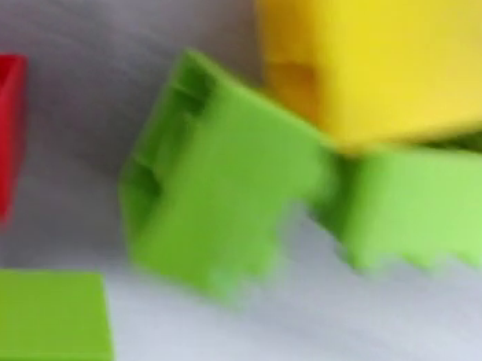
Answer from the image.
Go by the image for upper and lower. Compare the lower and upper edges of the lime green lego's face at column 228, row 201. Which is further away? lower
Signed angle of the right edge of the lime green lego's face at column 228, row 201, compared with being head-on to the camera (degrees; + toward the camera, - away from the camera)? -14
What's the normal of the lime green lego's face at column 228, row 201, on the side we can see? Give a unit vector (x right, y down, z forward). x=0.25, y=0.37, z=-0.90
